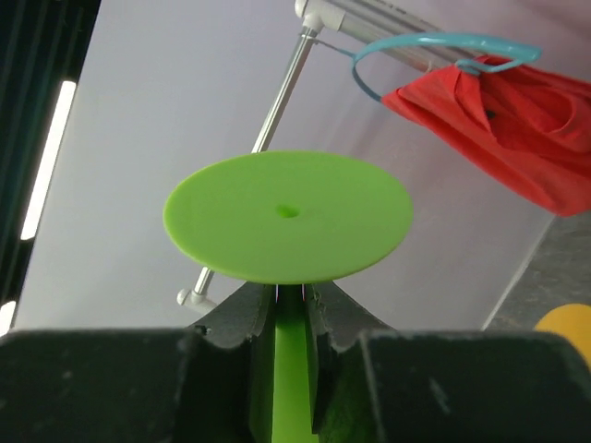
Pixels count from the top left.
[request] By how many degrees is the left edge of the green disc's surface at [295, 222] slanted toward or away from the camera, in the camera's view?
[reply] 0 deg.
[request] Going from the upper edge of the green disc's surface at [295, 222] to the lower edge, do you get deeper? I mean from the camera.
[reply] No.
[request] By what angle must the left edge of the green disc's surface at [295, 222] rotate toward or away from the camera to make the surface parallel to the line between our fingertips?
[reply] 0 deg.
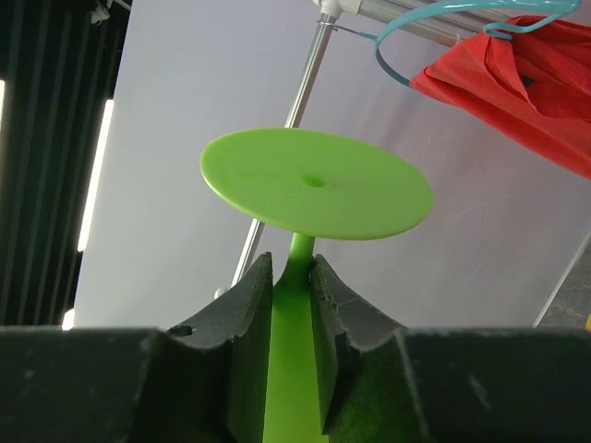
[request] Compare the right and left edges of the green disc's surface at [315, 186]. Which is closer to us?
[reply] Left.
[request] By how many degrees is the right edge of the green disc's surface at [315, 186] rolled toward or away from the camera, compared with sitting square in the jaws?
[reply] 7 deg away.
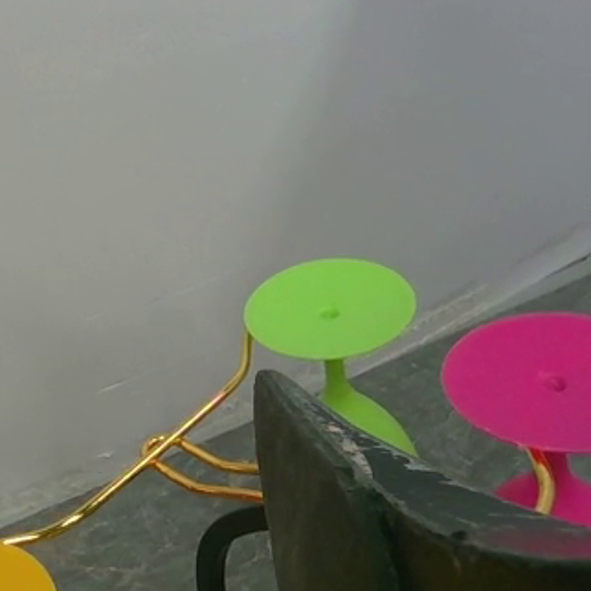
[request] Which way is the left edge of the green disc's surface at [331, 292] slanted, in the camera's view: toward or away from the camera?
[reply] Away.
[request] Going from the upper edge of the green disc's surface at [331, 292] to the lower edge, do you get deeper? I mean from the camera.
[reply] No.
